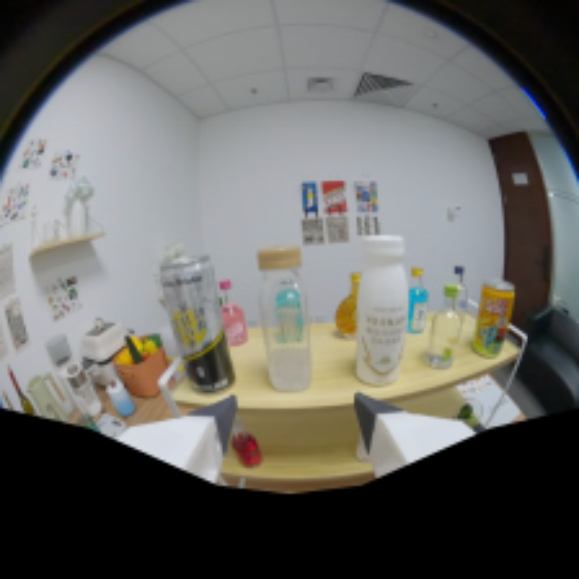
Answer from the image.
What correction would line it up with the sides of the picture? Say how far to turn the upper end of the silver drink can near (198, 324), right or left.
Turn it 13° right.
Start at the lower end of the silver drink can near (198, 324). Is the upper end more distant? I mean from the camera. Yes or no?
No.
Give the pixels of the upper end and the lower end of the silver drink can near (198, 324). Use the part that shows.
(185, 256) and (216, 391)
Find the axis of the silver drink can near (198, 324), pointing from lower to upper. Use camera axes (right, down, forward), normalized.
(-0.09, -0.96, -0.25)
